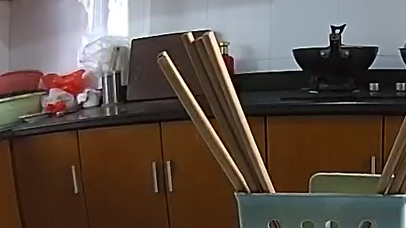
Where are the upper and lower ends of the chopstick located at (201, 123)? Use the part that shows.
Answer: (160, 53) and (245, 192)
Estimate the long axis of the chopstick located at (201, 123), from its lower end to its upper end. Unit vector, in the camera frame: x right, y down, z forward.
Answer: (-0.52, -0.83, -0.19)
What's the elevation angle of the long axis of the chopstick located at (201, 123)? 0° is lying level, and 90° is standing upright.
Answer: 60 degrees.
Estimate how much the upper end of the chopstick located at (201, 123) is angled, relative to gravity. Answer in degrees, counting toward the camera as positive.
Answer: 9
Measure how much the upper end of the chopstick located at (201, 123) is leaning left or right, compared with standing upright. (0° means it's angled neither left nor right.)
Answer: 29 degrees left.
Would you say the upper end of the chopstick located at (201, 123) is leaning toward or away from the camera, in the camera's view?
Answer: Toward.
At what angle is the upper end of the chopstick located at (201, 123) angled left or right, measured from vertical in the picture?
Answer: 31 degrees left.
